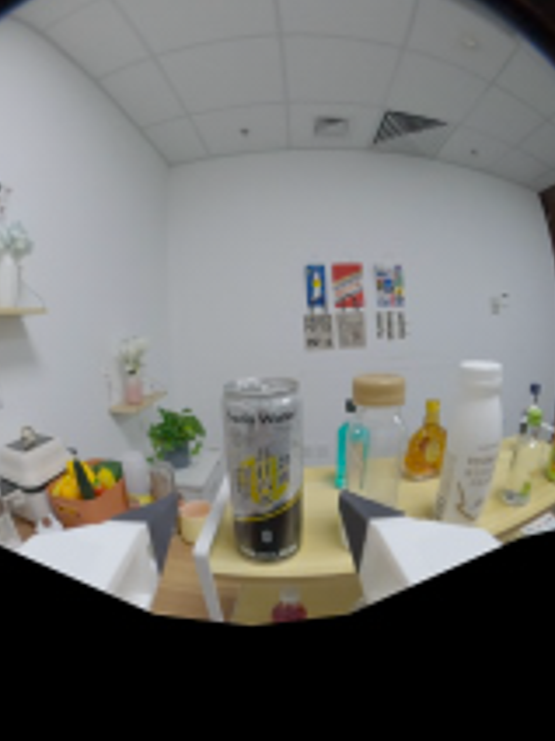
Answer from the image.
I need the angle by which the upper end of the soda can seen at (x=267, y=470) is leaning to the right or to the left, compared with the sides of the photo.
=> left by 3 degrees
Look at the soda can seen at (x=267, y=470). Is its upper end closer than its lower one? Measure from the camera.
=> yep
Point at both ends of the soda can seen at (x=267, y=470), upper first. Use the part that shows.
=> (x=262, y=378) and (x=272, y=561)
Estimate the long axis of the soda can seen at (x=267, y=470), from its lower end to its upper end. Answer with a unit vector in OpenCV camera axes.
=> x=-0.06, y=-0.99, z=-0.15
